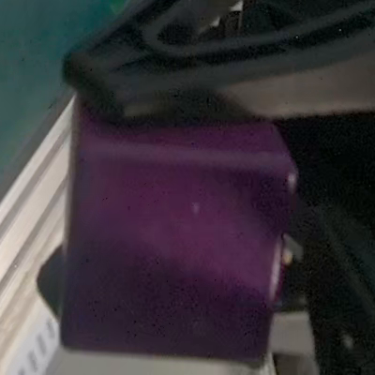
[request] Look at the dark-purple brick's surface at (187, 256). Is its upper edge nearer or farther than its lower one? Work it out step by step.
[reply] Normal (right, down, forward): [0.09, 0.46, -0.88]
Result: nearer
